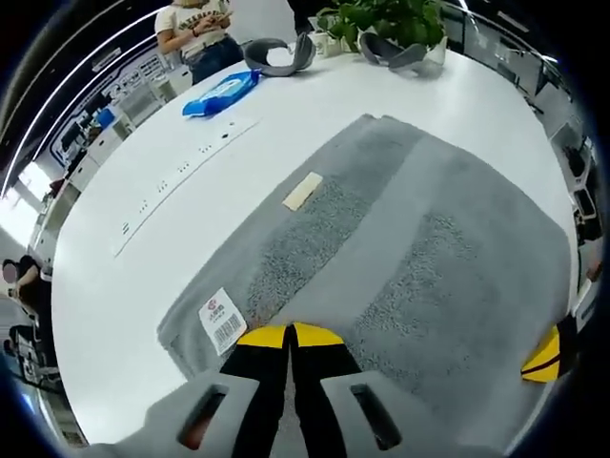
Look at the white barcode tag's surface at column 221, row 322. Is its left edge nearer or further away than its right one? further away
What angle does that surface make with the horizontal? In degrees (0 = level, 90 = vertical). 4°
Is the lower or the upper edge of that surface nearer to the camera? the lower edge
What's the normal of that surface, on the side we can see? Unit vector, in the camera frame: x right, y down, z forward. (-0.17, -0.55, -0.82)
